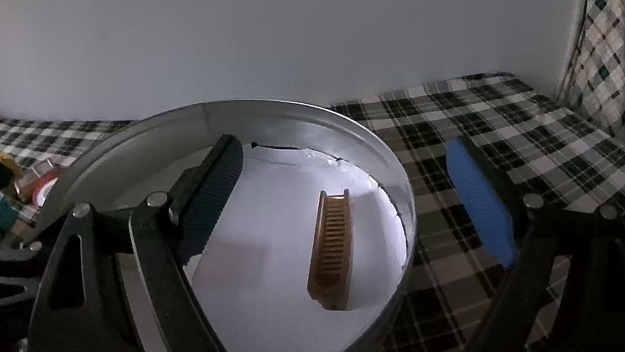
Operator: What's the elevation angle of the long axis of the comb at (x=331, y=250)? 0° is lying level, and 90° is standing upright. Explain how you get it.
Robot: Ends: upper (x=335, y=188); lower (x=328, y=310)
Axis, lower to upper (right, down, forward): x=0.11, y=-0.67, z=0.74
Up: x=-0.09, y=-0.76, z=-0.64
Result: 2 deg
